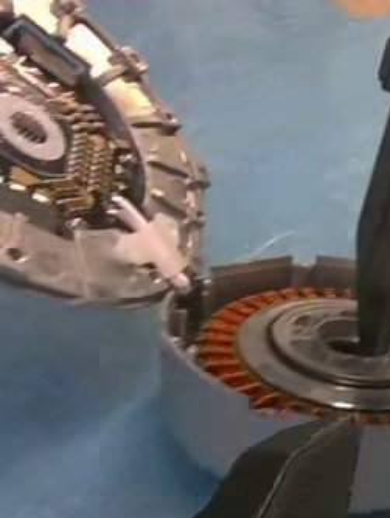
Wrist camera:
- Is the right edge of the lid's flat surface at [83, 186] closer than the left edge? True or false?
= False.
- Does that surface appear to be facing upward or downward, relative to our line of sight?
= Upward.
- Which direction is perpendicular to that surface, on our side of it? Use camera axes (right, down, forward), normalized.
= (0.32, -0.53, -0.78)
